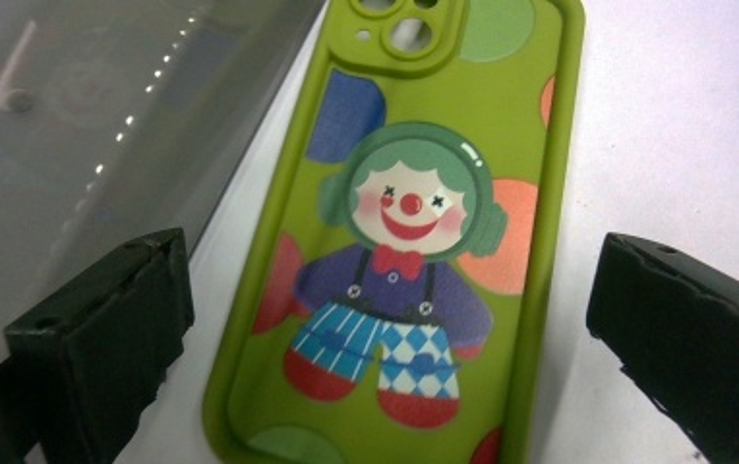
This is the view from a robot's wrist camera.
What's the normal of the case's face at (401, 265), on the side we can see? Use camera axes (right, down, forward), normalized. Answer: (-0.05, -0.27, -0.96)
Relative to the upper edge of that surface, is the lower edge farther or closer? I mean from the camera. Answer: closer
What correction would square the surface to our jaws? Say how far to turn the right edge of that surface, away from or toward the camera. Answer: turn it 5 degrees away from the camera
